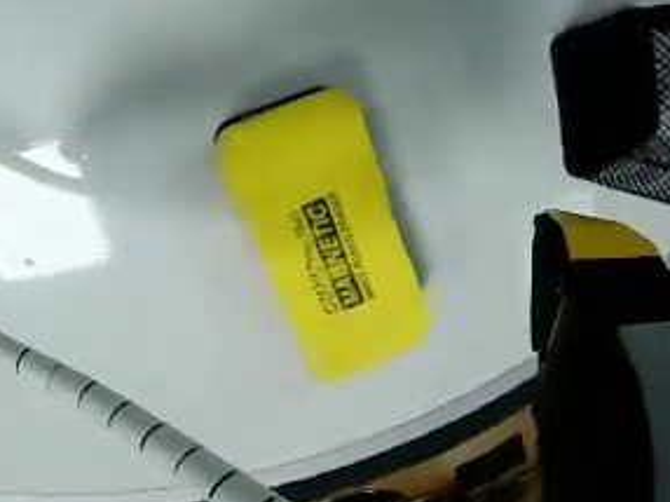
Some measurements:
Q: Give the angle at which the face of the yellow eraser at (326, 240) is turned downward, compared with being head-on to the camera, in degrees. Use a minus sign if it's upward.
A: 21
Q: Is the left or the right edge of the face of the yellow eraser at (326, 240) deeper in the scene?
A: The right edge.
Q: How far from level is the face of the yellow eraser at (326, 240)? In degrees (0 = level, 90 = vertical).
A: 1 deg.
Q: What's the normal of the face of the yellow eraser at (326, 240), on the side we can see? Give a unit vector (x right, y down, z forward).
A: [0.25, 0.37, -0.89]
